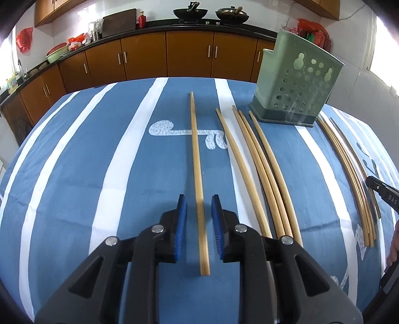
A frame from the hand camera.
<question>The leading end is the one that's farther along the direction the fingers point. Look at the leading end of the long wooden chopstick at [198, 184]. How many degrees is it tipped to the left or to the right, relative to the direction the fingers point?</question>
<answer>5° left</answer>
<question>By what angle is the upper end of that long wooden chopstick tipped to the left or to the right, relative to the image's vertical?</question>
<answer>4° left</answer>
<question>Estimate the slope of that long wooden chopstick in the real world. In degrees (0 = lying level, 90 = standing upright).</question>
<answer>0°</answer>
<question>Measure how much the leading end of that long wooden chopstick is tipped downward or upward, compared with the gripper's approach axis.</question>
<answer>36° up</answer>
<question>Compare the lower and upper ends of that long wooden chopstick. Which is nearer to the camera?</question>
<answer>Lower</answer>
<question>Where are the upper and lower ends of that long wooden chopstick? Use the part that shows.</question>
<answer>[191, 91] and [205, 275]</answer>
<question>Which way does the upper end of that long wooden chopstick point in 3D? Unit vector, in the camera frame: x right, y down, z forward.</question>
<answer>(-0.07, -0.78, 0.62)</answer>
